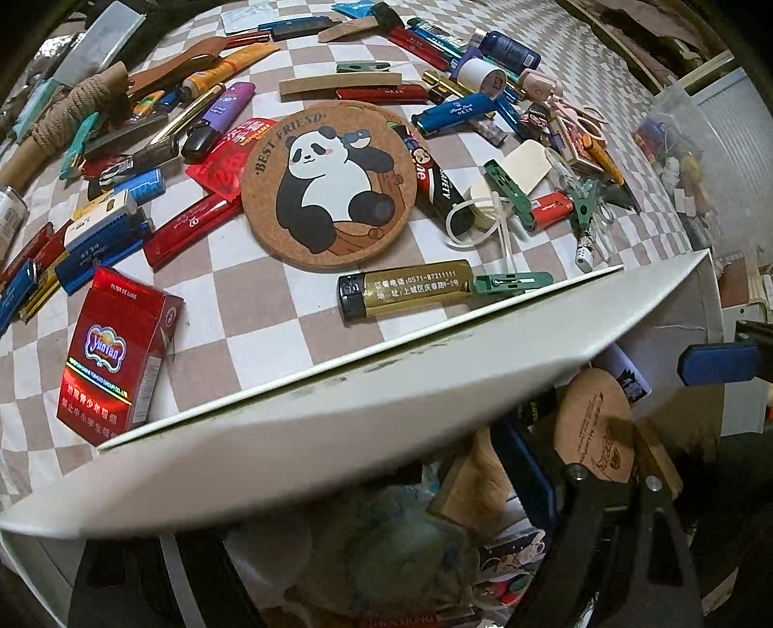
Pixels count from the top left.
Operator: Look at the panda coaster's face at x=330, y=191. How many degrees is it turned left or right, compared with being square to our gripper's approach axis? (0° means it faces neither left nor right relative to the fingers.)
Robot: Right by 10 deg
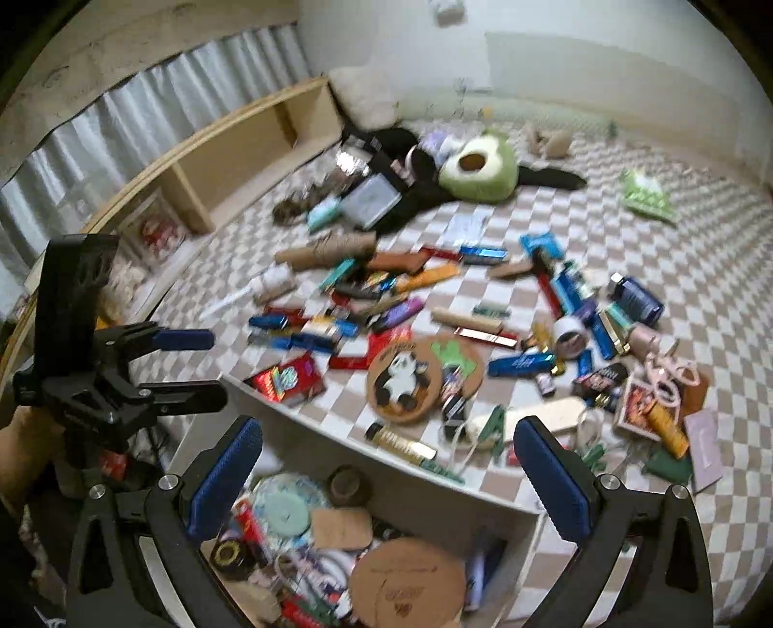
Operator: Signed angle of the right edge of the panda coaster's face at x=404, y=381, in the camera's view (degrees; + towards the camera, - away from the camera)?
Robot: 27
